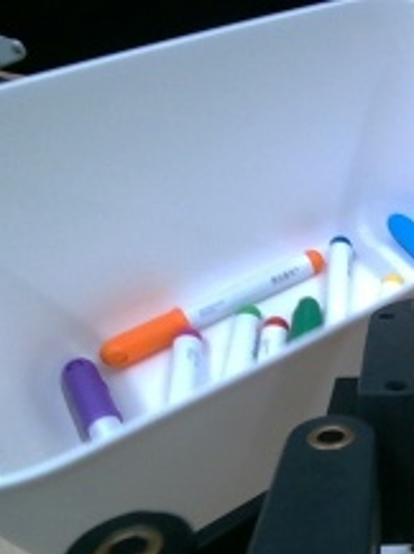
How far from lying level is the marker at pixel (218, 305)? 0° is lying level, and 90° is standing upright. 0°
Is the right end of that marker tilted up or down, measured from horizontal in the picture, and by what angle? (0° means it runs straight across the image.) Up by 25°
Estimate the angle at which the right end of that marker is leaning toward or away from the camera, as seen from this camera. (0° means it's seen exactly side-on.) Away by 8°
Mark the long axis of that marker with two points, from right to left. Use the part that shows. (322, 257) and (101, 359)
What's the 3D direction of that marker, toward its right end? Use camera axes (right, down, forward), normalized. (0.90, -0.42, 0.13)
